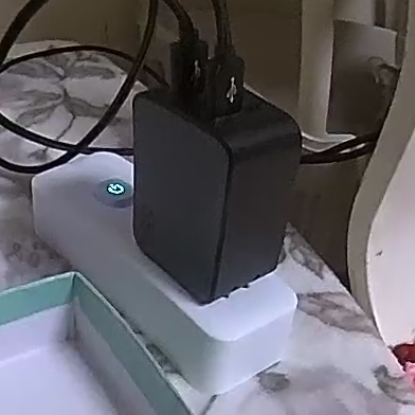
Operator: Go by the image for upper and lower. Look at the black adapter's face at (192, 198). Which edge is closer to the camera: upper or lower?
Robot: Upper.
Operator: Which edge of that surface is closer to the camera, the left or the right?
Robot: Right.
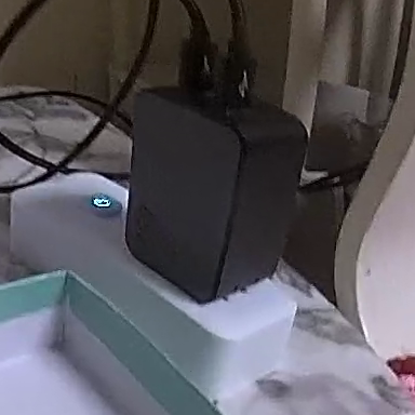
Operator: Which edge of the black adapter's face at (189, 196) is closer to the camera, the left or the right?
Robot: Right.
